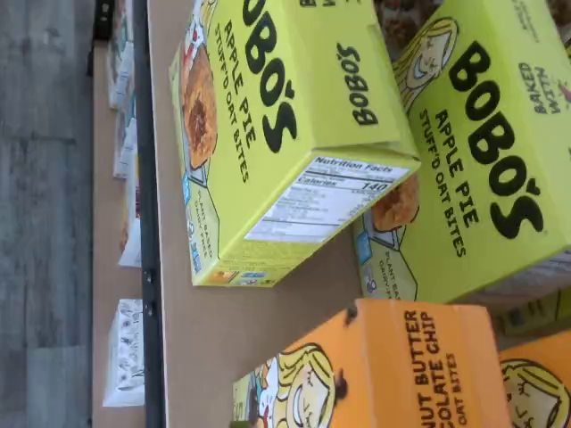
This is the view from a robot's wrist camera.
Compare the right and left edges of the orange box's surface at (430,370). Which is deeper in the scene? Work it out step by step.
Normal (right, down, forward): (0.29, -0.44, -0.85)
Result: right
